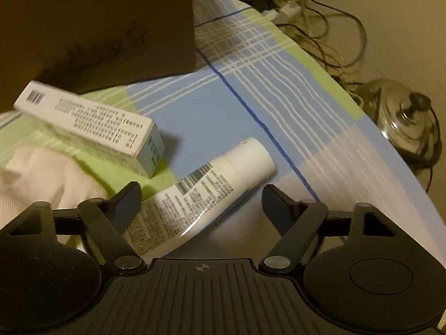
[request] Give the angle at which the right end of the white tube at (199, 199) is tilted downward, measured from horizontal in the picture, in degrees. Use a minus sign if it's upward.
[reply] -36
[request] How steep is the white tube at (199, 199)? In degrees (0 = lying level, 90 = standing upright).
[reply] 1°
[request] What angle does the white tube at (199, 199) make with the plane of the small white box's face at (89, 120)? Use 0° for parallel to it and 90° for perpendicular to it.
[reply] 2°
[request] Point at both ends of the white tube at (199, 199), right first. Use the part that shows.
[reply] (265, 148) and (131, 247)
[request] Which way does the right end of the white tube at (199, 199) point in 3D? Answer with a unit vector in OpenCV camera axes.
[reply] (0.78, -0.59, 0.23)
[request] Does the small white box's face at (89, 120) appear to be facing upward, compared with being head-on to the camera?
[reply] yes
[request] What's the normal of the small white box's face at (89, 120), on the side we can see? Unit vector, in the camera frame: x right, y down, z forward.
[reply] (0.00, -0.30, -0.95)
